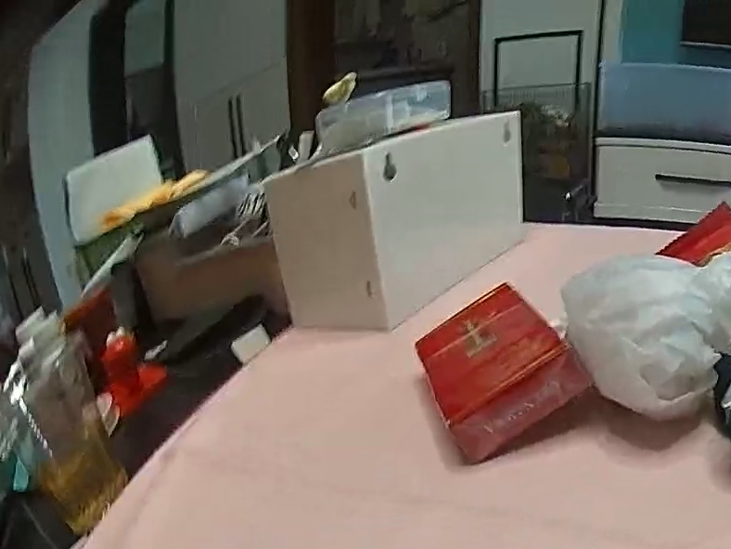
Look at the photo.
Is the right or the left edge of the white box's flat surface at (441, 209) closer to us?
Left

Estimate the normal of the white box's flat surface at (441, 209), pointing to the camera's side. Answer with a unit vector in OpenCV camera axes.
(0.74, 0.01, -0.68)

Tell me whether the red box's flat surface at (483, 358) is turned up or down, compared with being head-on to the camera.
Up

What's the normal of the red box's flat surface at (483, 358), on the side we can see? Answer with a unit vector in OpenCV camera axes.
(-0.57, -0.78, -0.27)

